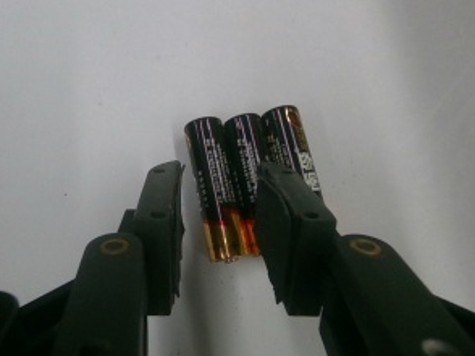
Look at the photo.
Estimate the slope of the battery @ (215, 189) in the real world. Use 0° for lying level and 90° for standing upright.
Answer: 2°
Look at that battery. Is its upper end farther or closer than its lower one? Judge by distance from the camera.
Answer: Farther
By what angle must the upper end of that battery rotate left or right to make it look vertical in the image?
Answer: Turn it right by 11°
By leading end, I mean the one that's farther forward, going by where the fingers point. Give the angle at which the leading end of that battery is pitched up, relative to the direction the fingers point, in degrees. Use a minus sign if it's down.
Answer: 61
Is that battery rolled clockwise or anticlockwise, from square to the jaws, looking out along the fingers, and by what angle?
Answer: Anticlockwise by 12°
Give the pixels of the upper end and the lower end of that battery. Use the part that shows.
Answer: (200, 118) and (229, 261)
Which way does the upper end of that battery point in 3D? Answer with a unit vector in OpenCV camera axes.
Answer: x=-0.21, y=-0.96, z=0.17
